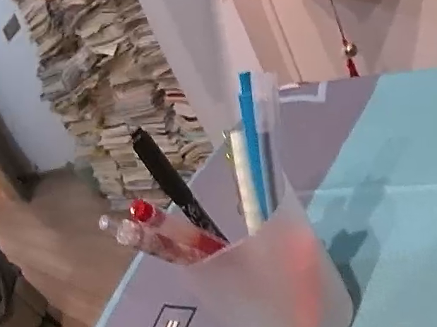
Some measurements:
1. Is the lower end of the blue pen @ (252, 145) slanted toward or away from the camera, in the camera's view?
away from the camera
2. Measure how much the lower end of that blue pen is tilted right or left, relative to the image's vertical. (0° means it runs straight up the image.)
9 deg right
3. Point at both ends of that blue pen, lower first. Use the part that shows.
(265, 219) and (243, 71)
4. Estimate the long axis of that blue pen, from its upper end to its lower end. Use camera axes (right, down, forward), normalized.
[0.20, 0.96, 0.17]
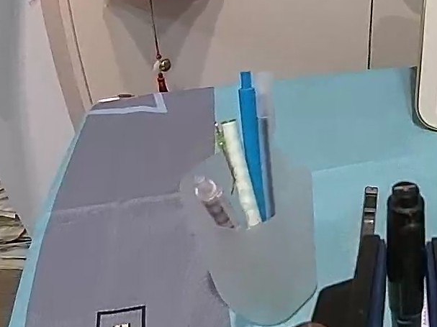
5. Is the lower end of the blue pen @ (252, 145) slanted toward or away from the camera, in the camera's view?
away from the camera
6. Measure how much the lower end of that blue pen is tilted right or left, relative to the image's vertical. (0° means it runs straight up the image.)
7 deg right
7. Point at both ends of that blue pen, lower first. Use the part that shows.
(263, 219) and (244, 71)
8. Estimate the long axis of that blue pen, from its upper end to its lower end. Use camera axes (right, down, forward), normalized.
[0.14, 0.97, 0.18]
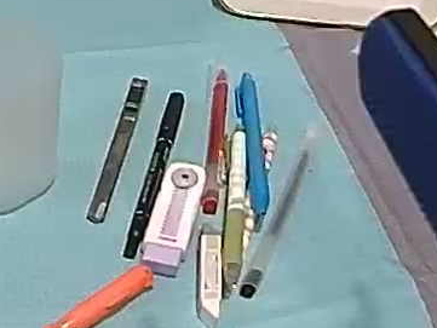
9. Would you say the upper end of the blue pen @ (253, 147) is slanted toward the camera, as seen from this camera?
no
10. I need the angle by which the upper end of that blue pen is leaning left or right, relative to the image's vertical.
7 deg left
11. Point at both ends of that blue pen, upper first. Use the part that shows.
(244, 73) and (261, 220)
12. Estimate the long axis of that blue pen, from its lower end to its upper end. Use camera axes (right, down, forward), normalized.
[-0.05, -0.68, 0.73]
